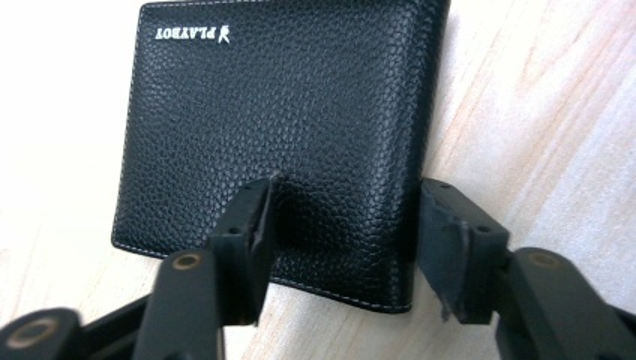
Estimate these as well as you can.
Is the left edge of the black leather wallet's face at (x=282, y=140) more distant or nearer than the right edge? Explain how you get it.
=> Normal (right, down, forward): x=-0.29, y=-0.01, z=-0.96
Result: More distant
